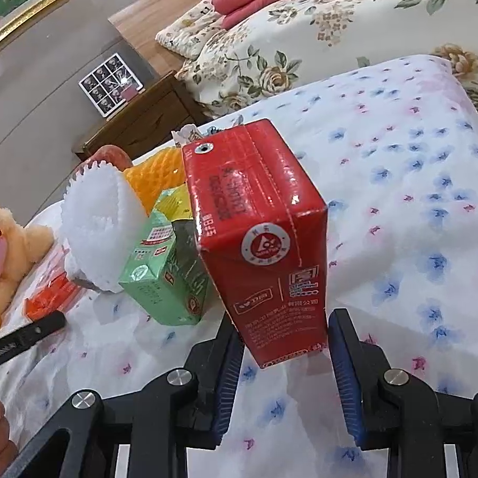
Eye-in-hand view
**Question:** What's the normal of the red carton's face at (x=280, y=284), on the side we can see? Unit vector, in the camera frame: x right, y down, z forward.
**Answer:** [0.18, 0.69, -0.70]

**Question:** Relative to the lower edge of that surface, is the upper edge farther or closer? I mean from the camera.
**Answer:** closer

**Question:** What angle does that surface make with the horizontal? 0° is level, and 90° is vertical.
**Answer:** 85°

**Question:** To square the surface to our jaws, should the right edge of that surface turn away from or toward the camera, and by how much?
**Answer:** turn it 16° toward the camera

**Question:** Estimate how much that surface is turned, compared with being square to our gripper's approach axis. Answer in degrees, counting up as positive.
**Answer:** -30

